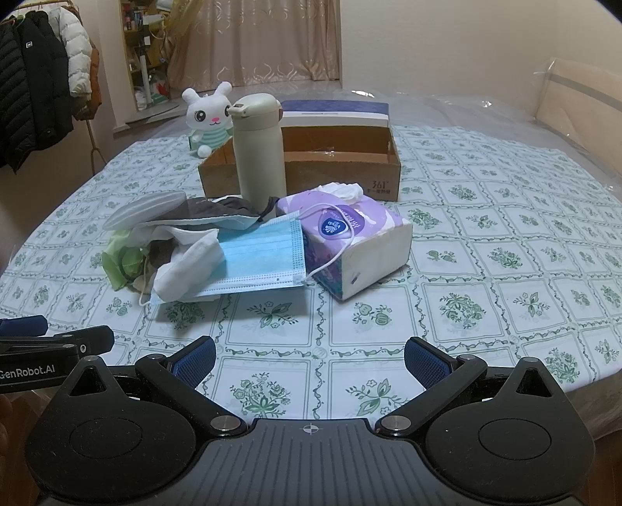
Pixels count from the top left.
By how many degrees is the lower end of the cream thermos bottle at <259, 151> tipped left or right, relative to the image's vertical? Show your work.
Ends: lower <266, 210>; upper <253, 93>
Result: 7° right
